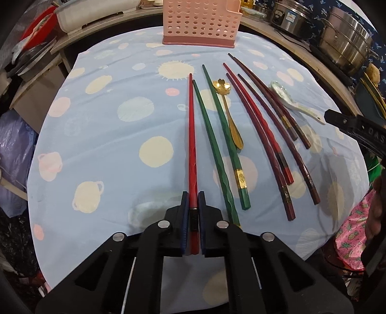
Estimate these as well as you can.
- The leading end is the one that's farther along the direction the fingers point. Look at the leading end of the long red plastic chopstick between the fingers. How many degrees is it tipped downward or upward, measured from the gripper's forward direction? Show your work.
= Ends: upper (190, 73); lower (194, 254)
Axis, lower to upper (right, down, forward): [-0.02, -0.86, 0.51]
Fingers: [-0.01, -0.27, 0.96]
Result: Upward by 44 degrees.
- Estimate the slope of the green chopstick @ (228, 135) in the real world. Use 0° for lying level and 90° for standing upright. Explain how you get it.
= Ends: upper (202, 64); lower (247, 209)
Axis, lower to upper (right, down, forward): [-0.13, -0.89, 0.44]
Up: [0.08, -0.44, -0.89]
Result: 1 degree.
